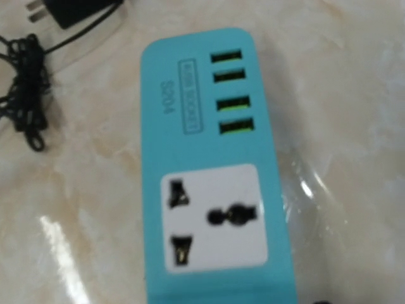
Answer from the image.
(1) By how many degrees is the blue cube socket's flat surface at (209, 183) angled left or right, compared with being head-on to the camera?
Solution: left by 7 degrees
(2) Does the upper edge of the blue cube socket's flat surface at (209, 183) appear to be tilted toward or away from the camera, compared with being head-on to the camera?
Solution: away
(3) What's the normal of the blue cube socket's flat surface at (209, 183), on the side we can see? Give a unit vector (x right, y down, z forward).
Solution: [-0.14, -0.34, -0.93]
